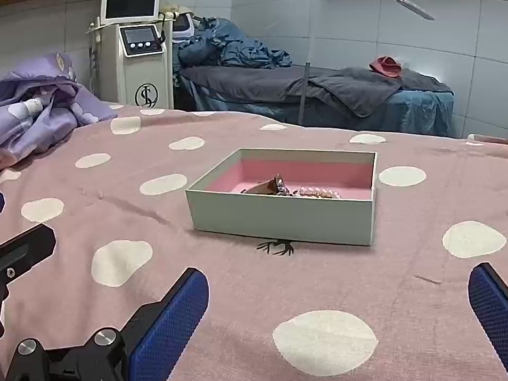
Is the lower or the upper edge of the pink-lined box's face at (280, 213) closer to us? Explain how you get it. Normal (right, down, forward): x=-0.36, y=0.39, z=-0.84
Result: The upper edge.
